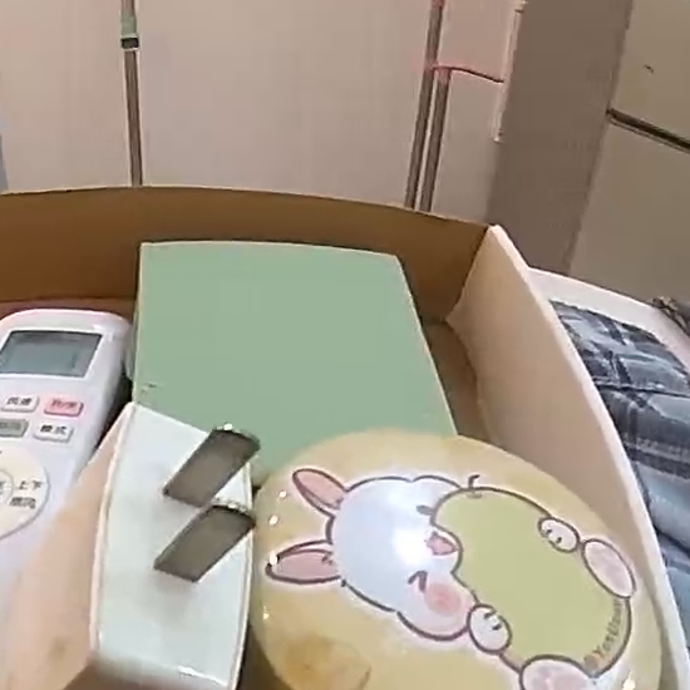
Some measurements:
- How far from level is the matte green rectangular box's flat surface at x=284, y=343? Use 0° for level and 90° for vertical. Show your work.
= Normal (right, down, forward): [0.17, -0.78, -0.60]
Up: [0.16, -0.85, -0.50]
Result: 7°
